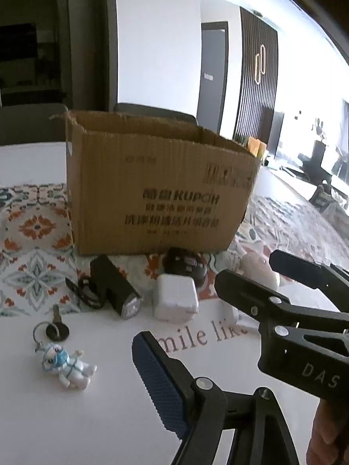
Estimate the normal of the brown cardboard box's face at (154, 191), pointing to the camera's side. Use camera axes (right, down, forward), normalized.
x=0.37, y=0.62, z=-0.69
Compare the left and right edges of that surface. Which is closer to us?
left
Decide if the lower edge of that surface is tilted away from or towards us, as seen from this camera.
away
